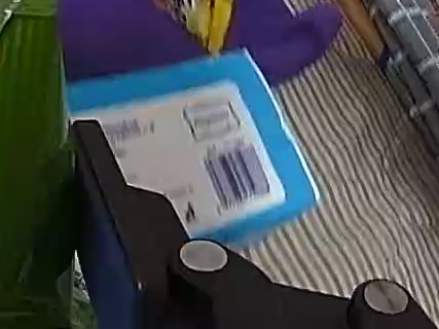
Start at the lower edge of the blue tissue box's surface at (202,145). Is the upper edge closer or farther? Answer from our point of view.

Farther.

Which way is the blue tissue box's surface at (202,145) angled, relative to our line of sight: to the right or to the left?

Right.

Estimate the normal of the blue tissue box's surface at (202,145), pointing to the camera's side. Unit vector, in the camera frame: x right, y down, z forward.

x=0.53, y=-0.40, z=-0.75

